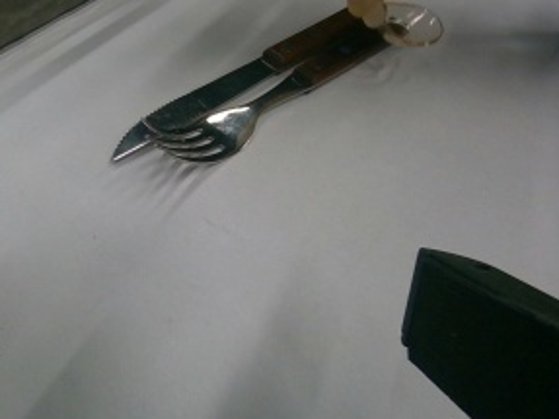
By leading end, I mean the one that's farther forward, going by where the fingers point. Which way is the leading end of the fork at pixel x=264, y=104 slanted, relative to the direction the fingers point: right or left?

Right

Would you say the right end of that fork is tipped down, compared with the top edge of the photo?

No

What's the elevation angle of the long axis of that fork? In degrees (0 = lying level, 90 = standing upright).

4 deg

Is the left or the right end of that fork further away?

The right end

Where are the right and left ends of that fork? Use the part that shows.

x=380, y=30 and x=168, y=166

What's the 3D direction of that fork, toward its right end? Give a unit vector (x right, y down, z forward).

x=0.61, y=-0.51, z=0.61

